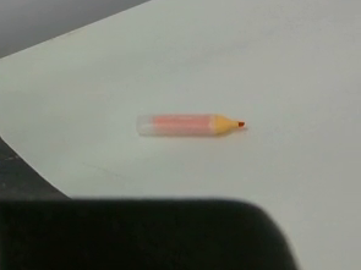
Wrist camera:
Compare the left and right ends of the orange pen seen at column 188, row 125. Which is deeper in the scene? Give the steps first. Ends: right column 244, row 124; left column 137, row 125
Axis, left to right (right, down, forward): (0.99, -0.03, -0.16)
Result: left
